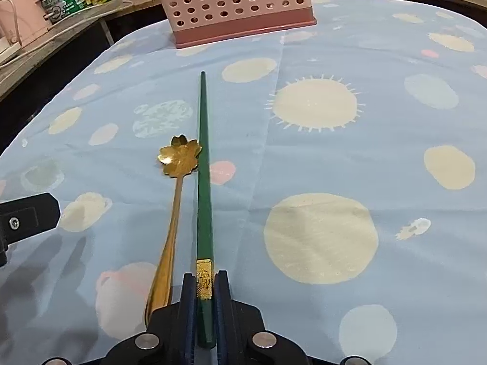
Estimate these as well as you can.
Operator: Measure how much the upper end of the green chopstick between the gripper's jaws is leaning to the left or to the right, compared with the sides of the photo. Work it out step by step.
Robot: Ends: upper (203,72); lower (206,348)
Result: Left by 1°
